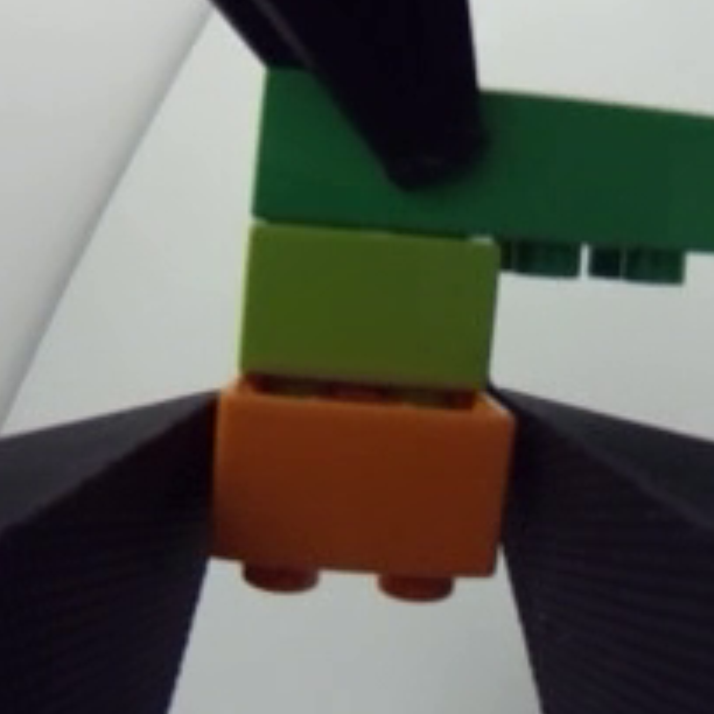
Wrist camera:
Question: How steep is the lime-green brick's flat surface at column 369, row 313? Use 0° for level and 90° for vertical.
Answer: 56°

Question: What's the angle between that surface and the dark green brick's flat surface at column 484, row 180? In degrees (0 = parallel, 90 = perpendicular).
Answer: 1°

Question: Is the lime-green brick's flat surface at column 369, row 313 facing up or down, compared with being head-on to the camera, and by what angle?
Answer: down by 4°

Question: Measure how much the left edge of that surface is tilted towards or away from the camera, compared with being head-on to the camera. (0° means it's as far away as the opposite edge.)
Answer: towards by 2°

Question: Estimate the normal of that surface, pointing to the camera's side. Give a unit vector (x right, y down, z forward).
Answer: [0.01, 0.13, -0.99]

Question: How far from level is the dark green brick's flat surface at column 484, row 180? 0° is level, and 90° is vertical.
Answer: 56°

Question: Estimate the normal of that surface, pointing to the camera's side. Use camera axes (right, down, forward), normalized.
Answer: [0.01, 0.11, -0.99]

